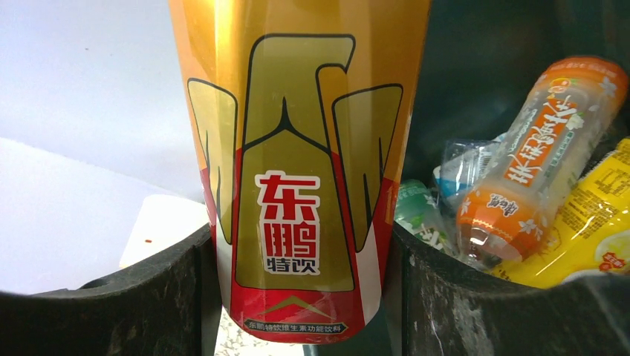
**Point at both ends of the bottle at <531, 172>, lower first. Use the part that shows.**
<478, 269> and <595, 58>

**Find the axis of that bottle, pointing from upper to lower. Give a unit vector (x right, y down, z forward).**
x=-0.57, y=0.80, z=-0.18

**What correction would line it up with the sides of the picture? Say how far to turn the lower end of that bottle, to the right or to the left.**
Turn it right by 29°

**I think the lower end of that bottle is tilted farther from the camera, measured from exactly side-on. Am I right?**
No

